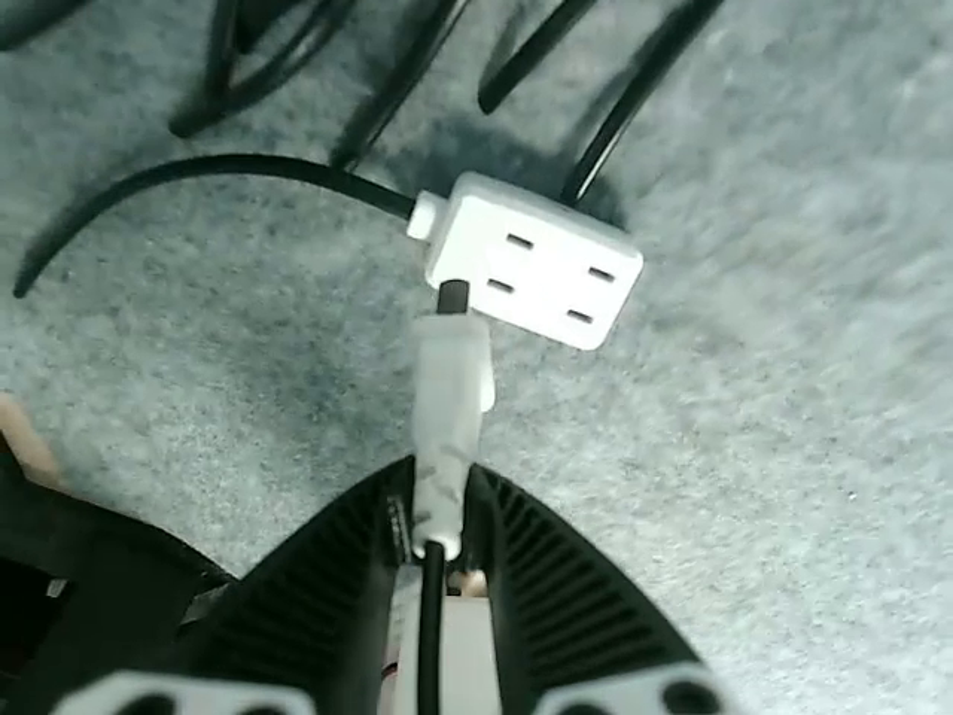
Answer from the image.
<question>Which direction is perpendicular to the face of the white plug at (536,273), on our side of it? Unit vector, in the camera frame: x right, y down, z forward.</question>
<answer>x=-0.02, y=0.58, z=-0.82</answer>
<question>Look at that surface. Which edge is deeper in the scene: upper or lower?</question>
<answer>Lower</answer>
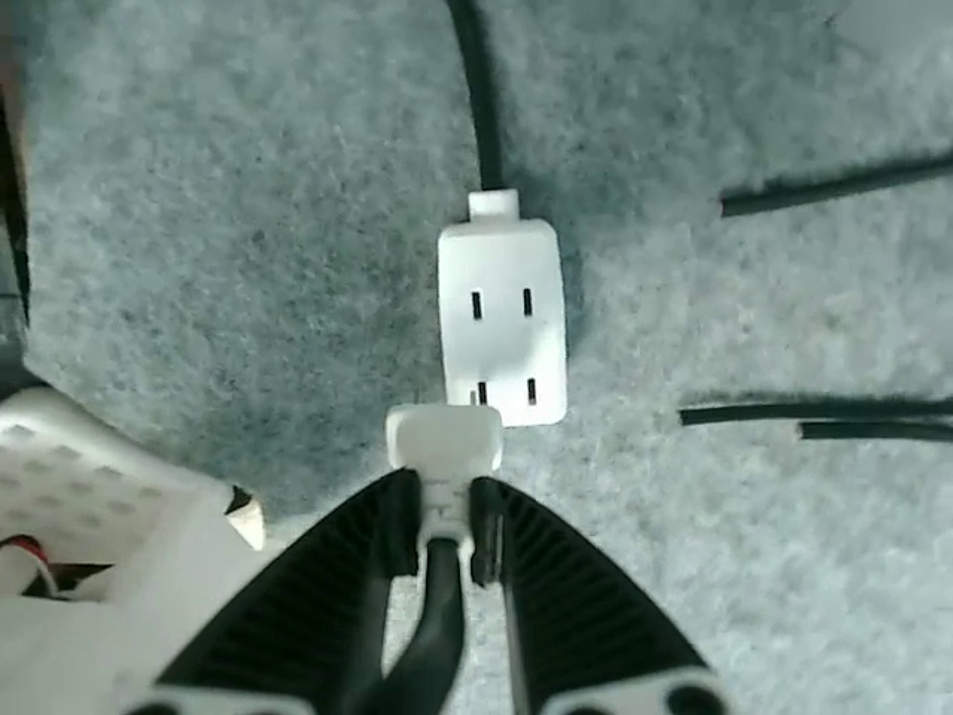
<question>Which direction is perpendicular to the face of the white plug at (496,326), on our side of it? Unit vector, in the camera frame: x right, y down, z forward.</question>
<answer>x=0.05, y=0.31, z=-0.95</answer>
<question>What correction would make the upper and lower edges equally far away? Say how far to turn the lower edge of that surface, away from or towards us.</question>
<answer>Turn it 15° towards us</answer>
